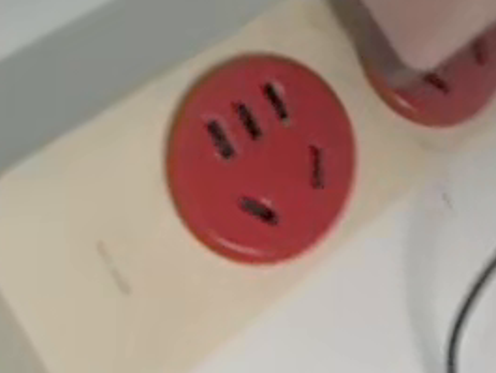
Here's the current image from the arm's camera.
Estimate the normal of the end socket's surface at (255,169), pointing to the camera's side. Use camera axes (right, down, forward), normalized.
(0.41, -0.15, -0.90)
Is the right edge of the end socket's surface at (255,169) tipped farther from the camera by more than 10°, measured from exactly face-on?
yes
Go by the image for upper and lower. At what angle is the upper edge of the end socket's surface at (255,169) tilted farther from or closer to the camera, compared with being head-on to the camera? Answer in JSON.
{"direction": "farther", "degrees": 10}
